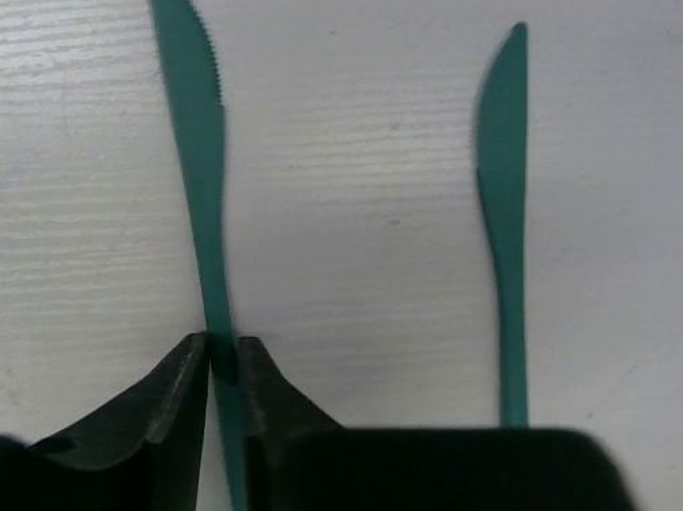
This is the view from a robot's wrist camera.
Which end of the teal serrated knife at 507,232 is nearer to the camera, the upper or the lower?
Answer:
Upper.
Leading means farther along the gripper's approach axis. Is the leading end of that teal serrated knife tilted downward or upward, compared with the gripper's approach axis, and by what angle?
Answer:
53 deg up.
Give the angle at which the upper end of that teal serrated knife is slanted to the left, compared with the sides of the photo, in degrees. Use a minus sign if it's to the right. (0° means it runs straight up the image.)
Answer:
3
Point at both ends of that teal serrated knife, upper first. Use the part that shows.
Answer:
497,28 and 515,427
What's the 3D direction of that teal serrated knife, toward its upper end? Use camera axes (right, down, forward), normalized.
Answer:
x=-0.12, y=-0.97, z=-0.21
